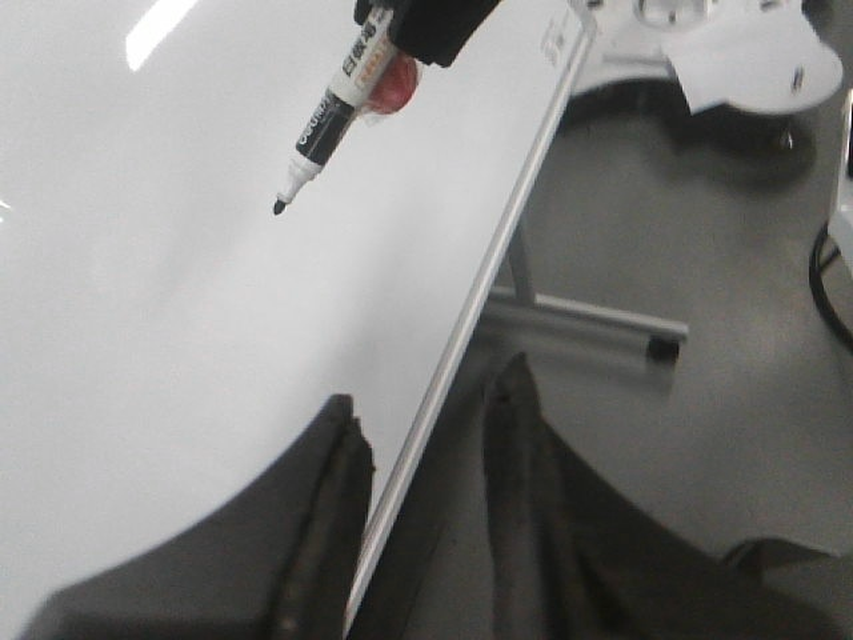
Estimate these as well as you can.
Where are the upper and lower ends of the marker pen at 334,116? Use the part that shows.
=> 396,13 and 275,214
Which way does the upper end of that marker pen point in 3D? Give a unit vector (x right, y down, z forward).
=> (0.55, -0.66, -0.51)
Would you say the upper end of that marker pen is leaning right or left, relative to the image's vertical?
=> Right
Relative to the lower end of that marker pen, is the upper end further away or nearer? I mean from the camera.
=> Nearer
